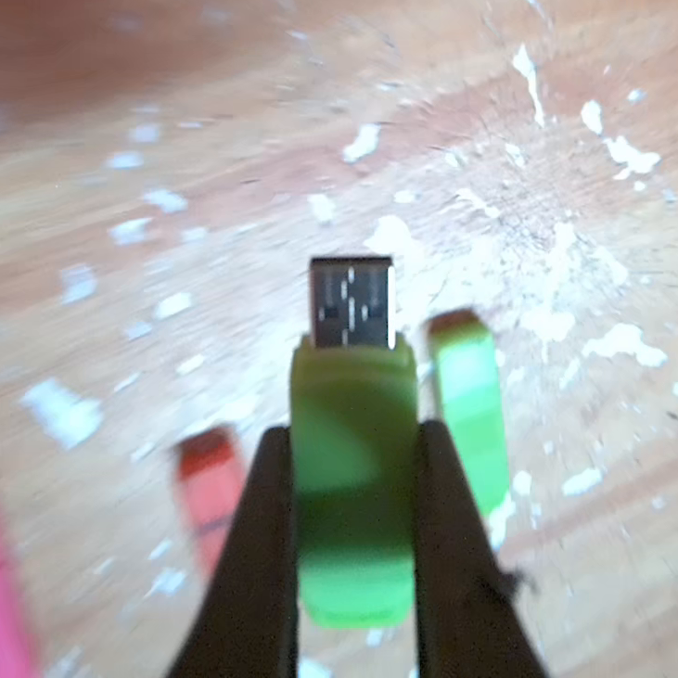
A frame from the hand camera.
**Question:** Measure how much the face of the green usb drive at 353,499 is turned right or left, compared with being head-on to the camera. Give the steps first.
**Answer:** Normal (right, down, forward): x=-0.04, y=0.32, z=-0.94
Result: Left by 1 degree

